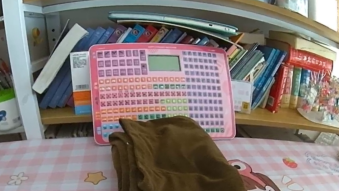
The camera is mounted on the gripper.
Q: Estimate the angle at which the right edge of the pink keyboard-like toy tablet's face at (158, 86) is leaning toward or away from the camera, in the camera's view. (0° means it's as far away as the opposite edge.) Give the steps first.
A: Normal (right, down, forward): [0.26, -0.19, -0.95]
Result: away by 13 deg
